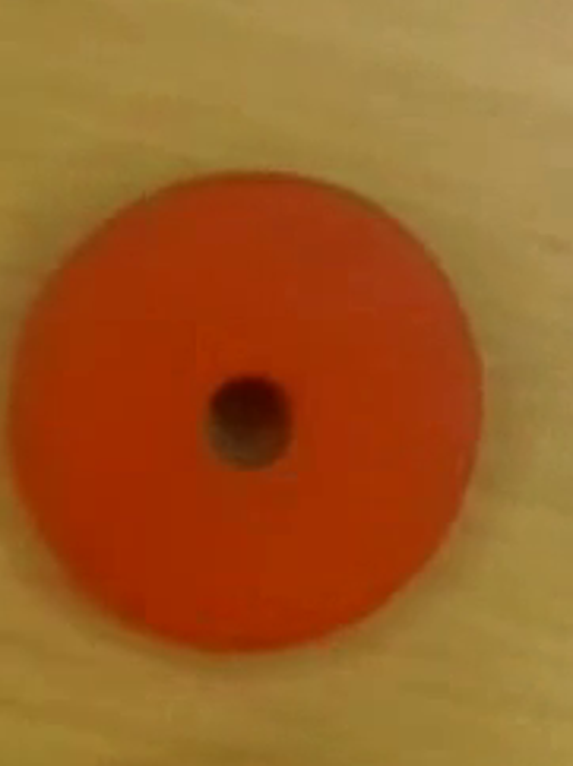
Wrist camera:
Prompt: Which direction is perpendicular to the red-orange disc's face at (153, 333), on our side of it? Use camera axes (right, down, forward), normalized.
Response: (0.16, -0.01, -0.99)

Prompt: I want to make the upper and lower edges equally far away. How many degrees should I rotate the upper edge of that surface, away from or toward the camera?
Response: Turn it 2 degrees toward the camera.

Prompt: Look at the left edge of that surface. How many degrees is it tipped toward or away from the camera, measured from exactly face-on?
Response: 6 degrees toward the camera.

